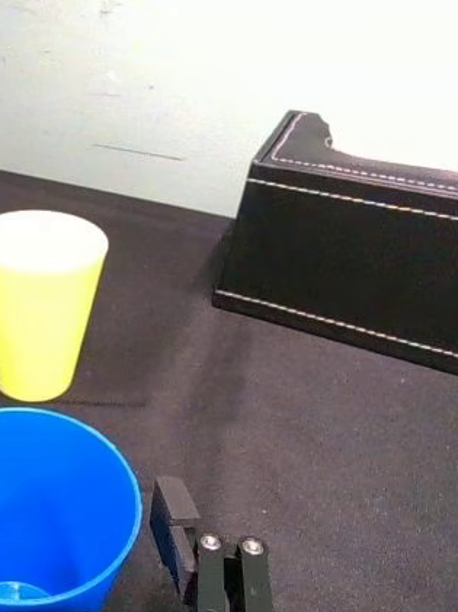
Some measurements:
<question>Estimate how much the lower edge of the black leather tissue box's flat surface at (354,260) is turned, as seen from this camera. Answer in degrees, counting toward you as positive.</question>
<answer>-25</answer>
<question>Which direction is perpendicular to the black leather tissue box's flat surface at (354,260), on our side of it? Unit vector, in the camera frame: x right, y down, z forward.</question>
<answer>(-0.22, 0.47, -0.85)</answer>
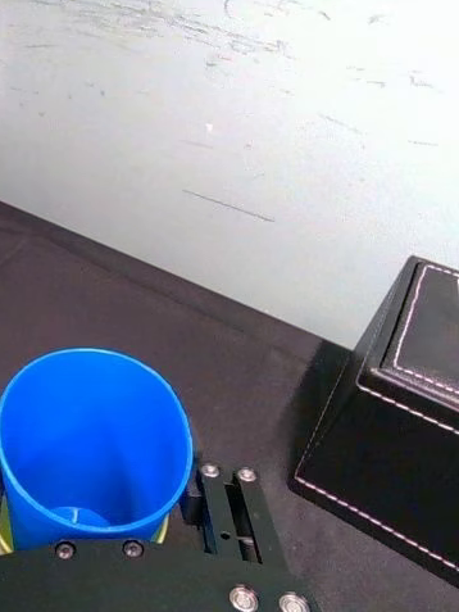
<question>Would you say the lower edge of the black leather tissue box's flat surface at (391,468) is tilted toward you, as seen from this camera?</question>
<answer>No</answer>
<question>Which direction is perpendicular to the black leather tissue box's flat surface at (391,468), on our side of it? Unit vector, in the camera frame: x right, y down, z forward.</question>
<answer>(-0.38, 0.47, -0.80)</answer>
